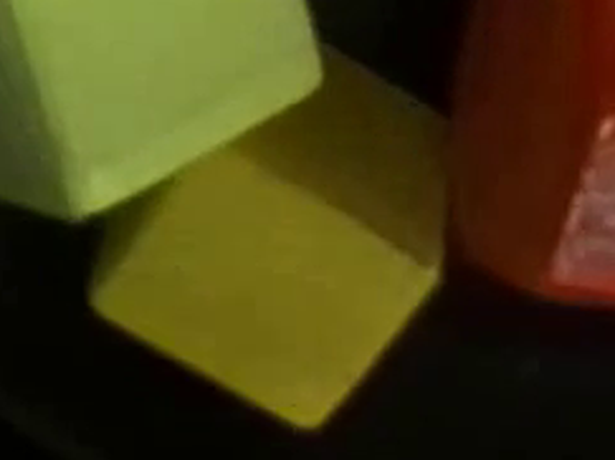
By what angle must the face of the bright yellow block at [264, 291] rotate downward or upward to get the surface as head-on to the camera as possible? Turn it 30 deg up.
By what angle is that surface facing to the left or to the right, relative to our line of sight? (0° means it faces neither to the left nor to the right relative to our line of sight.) 3 deg right.
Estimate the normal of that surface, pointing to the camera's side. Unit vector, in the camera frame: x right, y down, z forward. [0.07, 0.47, -0.88]
